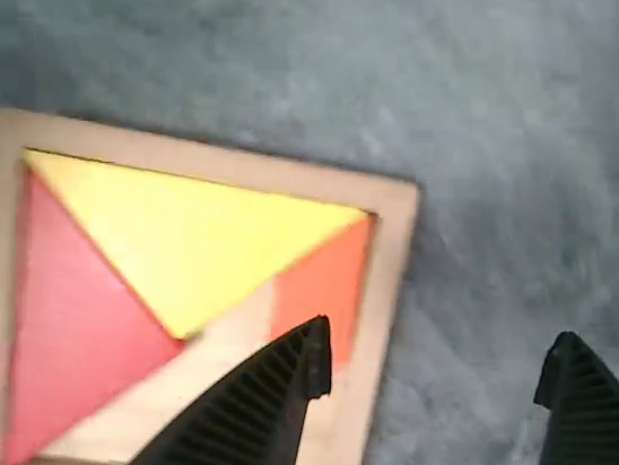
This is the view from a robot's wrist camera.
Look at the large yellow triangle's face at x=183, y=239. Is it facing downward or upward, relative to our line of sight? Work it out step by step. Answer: Normal (right, down, forward): x=-0.07, y=0.19, z=-0.98
Result: Downward.
